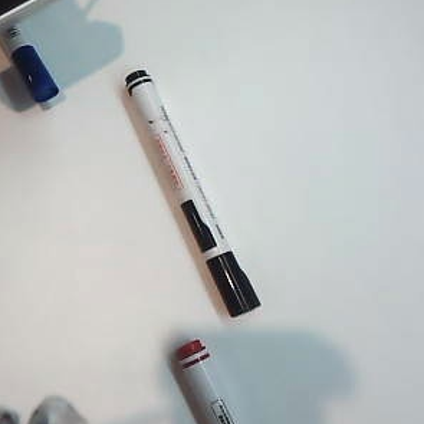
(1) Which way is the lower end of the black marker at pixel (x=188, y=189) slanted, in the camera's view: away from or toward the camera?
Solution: toward the camera
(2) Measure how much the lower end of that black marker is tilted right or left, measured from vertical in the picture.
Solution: 25° right
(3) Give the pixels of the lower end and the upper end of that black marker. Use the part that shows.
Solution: (x=244, y=312) and (x=134, y=71)
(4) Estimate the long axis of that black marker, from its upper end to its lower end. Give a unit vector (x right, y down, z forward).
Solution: x=0.40, y=0.89, z=-0.22
